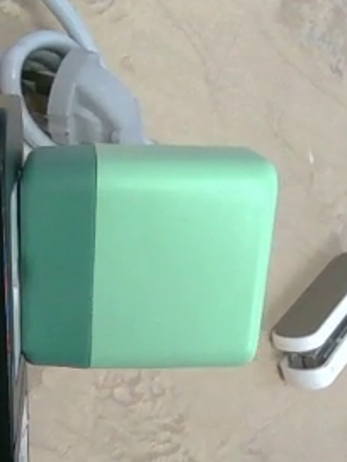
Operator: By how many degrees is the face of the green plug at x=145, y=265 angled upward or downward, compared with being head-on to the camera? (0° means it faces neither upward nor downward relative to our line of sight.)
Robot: Down by 9°
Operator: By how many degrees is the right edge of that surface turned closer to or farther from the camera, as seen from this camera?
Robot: Farther by 12°
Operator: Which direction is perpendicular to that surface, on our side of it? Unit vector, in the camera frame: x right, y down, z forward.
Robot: [0.25, 0.11, -0.96]
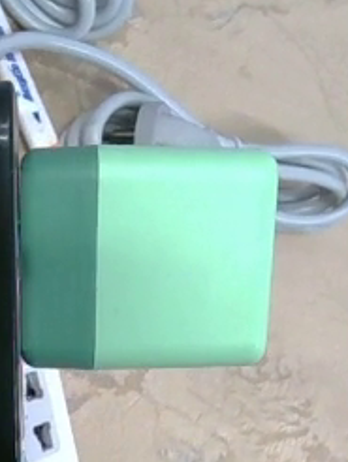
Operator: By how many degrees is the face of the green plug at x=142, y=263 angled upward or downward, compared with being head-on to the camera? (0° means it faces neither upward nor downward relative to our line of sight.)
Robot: Down by 4°
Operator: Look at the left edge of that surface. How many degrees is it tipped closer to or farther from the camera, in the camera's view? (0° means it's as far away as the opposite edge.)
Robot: Closer by 21°
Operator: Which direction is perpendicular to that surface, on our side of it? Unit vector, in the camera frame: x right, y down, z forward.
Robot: [0.38, 0.02, -0.92]
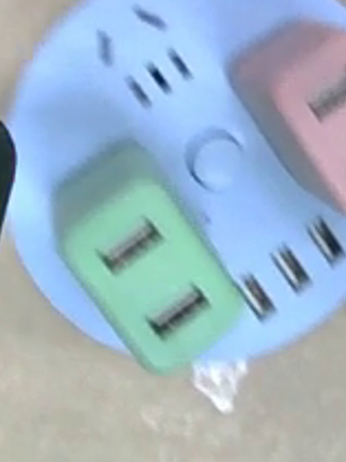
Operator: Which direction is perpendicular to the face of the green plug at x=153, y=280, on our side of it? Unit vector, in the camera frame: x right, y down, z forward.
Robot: [0.17, 0.25, -0.95]
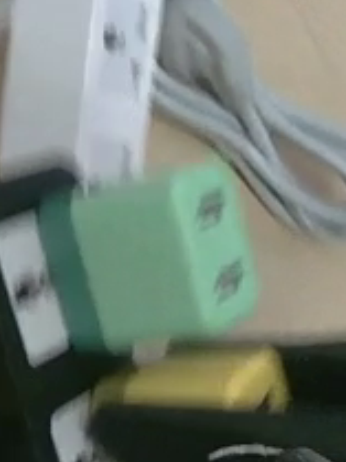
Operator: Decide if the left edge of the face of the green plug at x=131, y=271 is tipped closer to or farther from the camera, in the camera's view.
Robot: Farther
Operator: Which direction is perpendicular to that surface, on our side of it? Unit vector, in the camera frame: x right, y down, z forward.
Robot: [-0.46, 0.20, -0.86]
